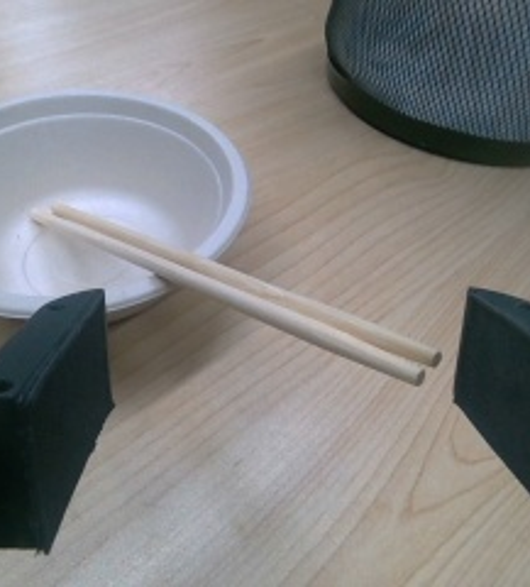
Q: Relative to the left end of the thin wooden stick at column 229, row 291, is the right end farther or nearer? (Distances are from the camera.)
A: nearer
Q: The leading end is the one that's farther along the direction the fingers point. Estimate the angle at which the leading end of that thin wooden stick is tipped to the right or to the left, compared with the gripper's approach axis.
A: 53° to the left
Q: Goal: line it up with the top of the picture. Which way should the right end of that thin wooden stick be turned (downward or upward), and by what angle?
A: turn it 24° upward
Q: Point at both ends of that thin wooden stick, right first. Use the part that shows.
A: column 423, row 377 and column 35, row 204
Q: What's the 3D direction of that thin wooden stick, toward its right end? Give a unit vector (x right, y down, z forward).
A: (0.82, 0.35, -0.46)
